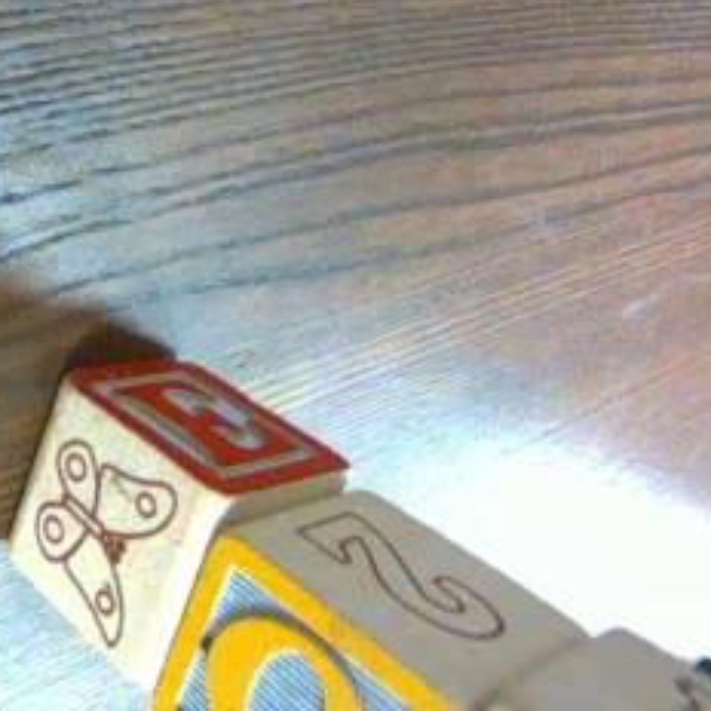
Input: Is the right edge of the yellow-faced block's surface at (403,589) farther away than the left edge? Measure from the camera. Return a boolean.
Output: true
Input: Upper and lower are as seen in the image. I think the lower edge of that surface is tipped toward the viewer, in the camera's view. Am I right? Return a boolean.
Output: true
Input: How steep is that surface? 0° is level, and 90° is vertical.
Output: 89°
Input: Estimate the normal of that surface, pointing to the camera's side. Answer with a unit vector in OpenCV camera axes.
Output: (0.27, -0.88, -0.40)
